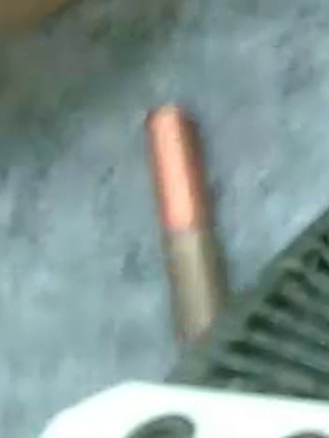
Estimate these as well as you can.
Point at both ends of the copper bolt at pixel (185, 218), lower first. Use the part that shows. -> (207, 336) and (165, 105)
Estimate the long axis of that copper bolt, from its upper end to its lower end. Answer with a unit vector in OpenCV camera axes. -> x=0.20, y=0.93, z=-0.30
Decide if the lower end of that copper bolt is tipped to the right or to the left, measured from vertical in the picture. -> right
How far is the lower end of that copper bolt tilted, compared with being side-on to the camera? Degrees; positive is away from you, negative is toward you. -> -17
